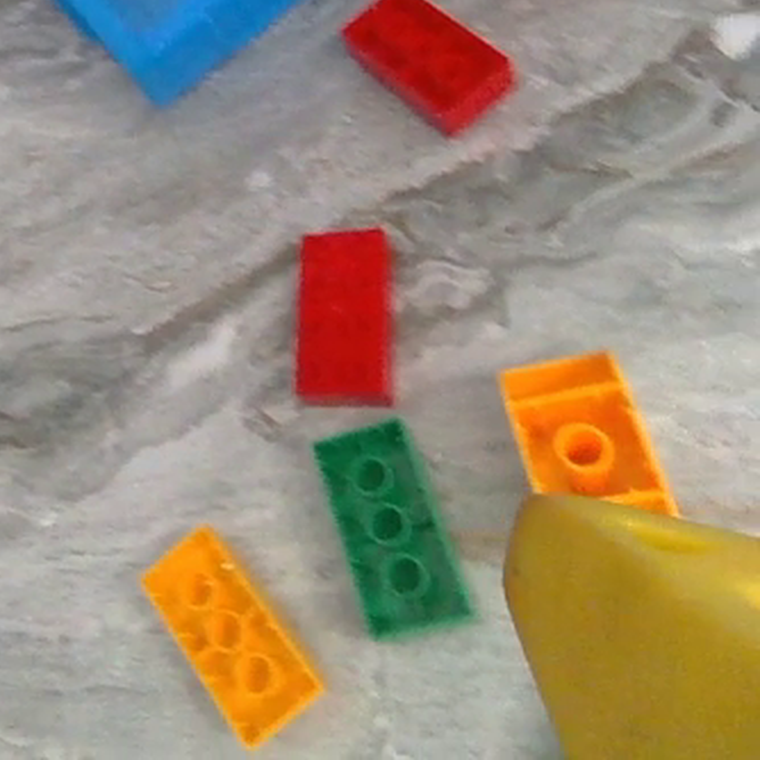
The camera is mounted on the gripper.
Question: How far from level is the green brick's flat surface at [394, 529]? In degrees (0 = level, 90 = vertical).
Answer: 3°

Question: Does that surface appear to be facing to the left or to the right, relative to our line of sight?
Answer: Left

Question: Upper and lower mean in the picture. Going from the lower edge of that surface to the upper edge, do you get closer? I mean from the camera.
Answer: No

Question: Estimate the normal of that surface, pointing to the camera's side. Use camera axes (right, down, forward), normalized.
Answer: [-0.15, -0.30, -0.94]

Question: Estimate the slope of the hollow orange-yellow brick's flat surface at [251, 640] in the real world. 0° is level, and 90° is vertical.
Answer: 3°

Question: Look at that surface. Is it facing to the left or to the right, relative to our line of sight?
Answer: Left

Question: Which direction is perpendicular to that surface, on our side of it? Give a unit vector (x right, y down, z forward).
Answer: [-0.16, -0.30, -0.94]

